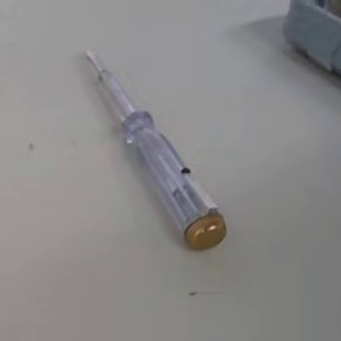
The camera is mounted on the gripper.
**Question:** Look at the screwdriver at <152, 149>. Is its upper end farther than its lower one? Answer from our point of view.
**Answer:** yes

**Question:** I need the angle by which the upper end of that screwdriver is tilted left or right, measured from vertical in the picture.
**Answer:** left by 33°

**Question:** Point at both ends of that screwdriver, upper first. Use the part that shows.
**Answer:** <87, 51> and <214, 246>

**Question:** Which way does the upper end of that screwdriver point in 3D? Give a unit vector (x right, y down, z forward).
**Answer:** [-0.42, -0.64, 0.65]

